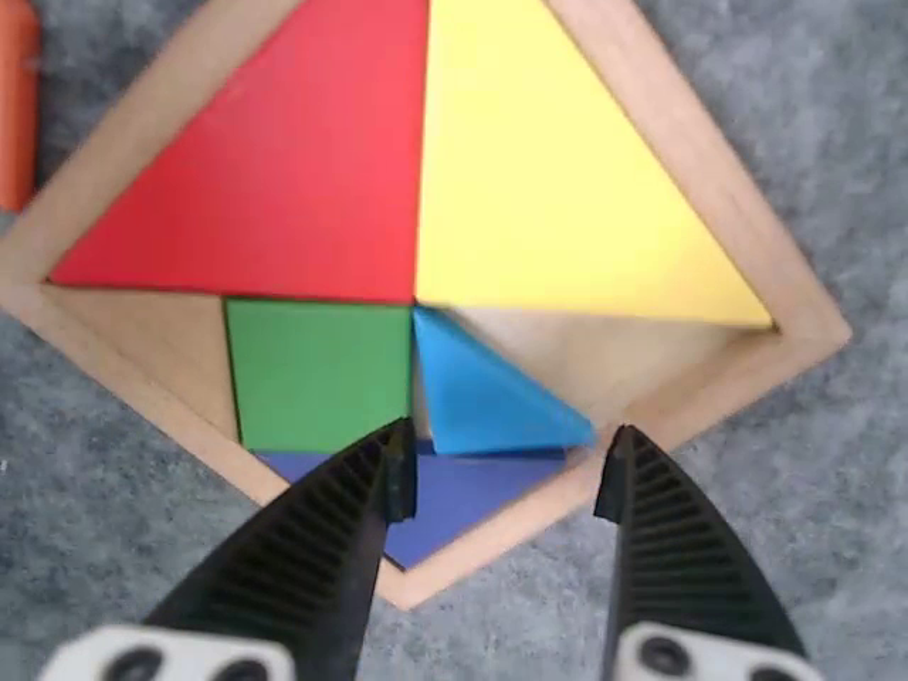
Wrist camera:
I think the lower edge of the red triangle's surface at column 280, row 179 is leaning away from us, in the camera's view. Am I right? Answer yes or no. Yes
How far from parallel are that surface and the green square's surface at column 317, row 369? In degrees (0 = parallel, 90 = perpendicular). 1°
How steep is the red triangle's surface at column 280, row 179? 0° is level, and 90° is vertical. 1°
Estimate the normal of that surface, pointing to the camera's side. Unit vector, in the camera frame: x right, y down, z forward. (-0.04, 0.44, -0.90)
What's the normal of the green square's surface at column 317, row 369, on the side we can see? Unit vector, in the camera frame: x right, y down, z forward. (-0.06, 0.45, -0.89)
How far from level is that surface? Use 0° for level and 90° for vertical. 1°
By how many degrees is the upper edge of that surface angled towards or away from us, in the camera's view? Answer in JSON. {"direction": "towards", "degrees": 30}
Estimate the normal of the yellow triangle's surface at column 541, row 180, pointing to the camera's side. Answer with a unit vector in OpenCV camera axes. (-0.03, 0.44, -0.90)
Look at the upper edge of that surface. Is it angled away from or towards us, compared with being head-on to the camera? Towards
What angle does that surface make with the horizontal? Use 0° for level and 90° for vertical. 1°
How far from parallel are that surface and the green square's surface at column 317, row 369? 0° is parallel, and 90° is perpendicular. 2°
